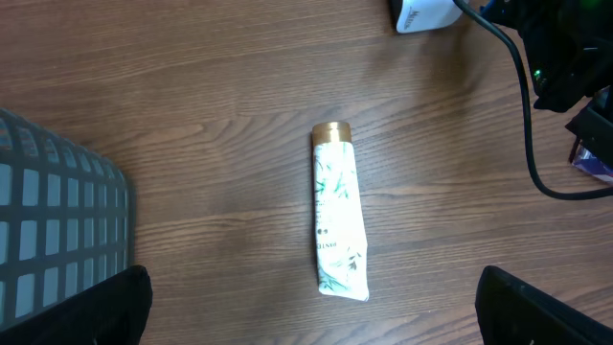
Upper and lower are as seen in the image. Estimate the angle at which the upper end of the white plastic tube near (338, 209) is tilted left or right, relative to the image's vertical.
Left by 5°

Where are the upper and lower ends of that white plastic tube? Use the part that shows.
(330, 122) and (346, 301)

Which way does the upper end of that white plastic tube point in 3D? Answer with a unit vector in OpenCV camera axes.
[-0.07, -0.99, 0.15]

